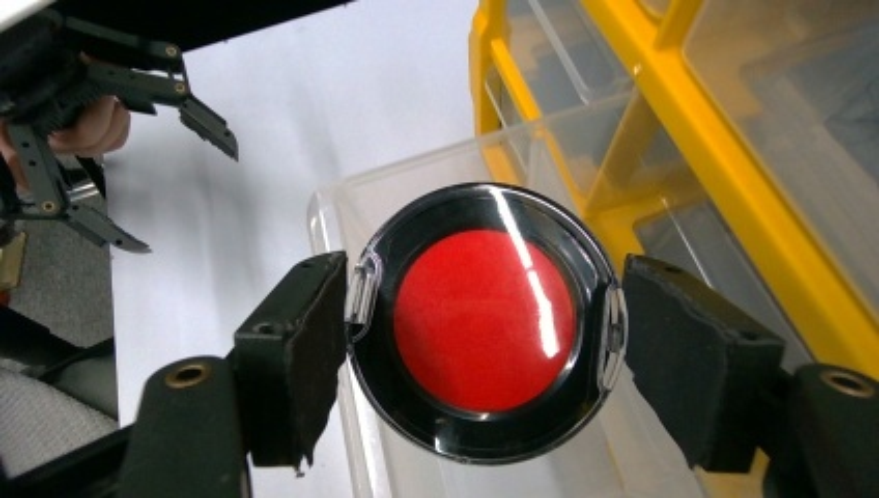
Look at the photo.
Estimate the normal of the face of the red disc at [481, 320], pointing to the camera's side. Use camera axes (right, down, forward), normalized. x=-0.06, y=-0.08, z=-1.00
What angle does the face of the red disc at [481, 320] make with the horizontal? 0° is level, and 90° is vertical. 19 degrees.
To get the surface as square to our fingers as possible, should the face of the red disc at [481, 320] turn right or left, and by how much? Turn it right by 4 degrees.
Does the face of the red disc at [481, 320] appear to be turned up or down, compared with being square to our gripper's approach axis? Up.
